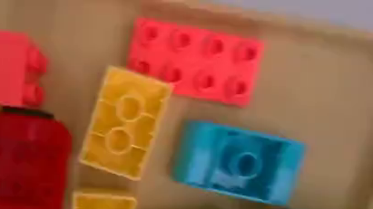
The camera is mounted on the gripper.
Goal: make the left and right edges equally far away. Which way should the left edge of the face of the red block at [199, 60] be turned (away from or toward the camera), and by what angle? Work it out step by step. Normal (right, down, forward): [0.21, -0.04, -0.98]
Result: turn it 14° away from the camera
